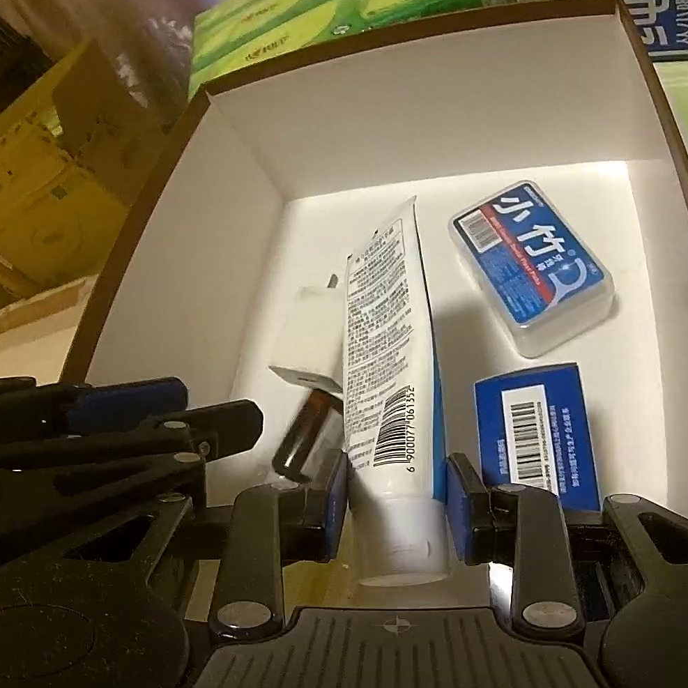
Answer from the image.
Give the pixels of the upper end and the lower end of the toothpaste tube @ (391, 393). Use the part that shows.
(379, 201) and (403, 585)
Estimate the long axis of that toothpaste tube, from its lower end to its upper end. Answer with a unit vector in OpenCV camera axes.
[0.01, -0.77, 0.64]
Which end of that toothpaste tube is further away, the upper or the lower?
Upper
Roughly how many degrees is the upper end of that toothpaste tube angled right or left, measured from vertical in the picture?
Left by 4°
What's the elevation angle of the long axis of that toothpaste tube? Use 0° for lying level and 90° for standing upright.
10°
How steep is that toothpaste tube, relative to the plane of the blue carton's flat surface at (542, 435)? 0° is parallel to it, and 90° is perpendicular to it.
9°
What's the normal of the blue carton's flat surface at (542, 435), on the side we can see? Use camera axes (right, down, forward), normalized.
[-0.39, -0.46, -0.80]
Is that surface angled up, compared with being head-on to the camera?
Yep
